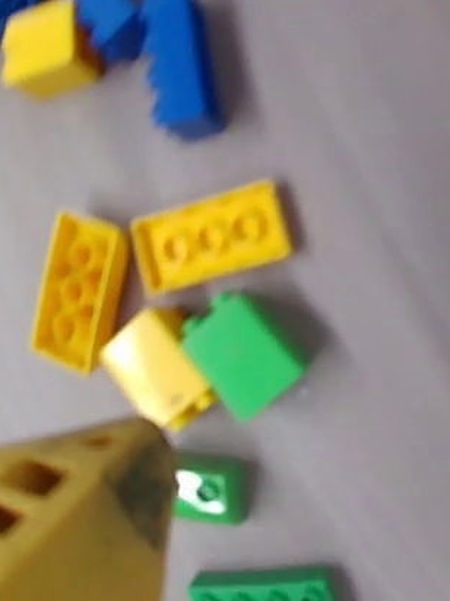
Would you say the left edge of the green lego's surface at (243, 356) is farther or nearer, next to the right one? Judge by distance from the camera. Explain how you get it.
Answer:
Normal (right, down, forward): x=-0.24, y=0.02, z=-0.97
Result: Farther.
